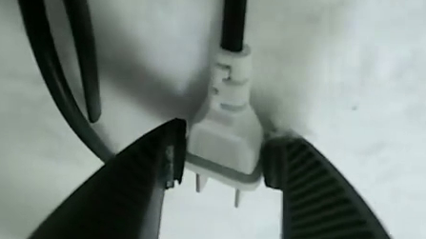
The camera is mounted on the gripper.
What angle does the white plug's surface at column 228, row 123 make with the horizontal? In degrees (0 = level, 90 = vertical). 11 degrees
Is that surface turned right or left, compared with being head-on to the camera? left
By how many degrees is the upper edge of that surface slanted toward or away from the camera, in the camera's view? 43 degrees toward the camera
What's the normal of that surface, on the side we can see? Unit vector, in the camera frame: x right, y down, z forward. x=-0.29, y=0.65, z=-0.70
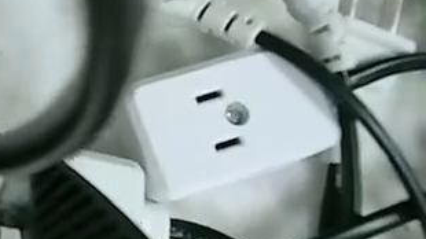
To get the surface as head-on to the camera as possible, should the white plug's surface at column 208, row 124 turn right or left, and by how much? turn it 21 degrees left
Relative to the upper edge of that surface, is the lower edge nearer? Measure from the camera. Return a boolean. true
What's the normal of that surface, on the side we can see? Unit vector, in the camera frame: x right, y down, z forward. x=0.36, y=-0.23, z=-0.90
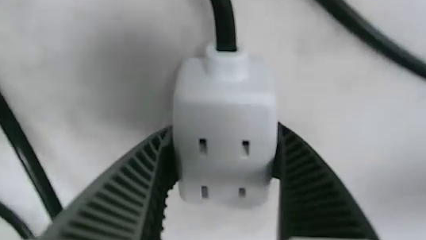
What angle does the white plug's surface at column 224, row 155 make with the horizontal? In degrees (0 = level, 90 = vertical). 16 degrees
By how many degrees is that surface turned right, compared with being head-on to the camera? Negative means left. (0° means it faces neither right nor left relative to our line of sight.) -3
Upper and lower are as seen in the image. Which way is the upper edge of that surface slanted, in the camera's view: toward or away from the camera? toward the camera
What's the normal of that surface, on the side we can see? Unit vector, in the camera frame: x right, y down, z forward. x=-0.06, y=0.59, z=-0.81
